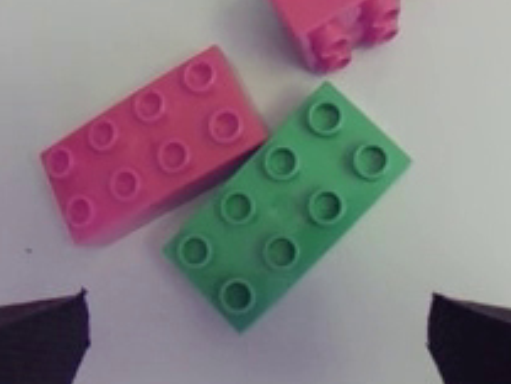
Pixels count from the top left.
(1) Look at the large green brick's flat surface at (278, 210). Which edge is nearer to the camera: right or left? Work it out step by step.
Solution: Normal (right, down, forward): x=-0.20, y=-0.08, z=-0.98
Result: right
